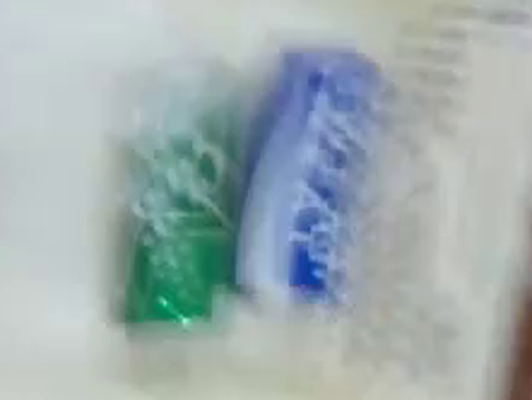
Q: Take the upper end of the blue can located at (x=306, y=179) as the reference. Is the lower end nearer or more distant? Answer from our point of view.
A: Nearer.
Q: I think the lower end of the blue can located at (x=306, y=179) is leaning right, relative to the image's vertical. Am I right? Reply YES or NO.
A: NO
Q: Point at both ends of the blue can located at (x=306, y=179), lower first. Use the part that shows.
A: (x=287, y=313) and (x=330, y=47)
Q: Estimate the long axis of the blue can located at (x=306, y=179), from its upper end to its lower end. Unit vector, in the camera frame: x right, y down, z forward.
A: (-0.13, 0.98, -0.18)
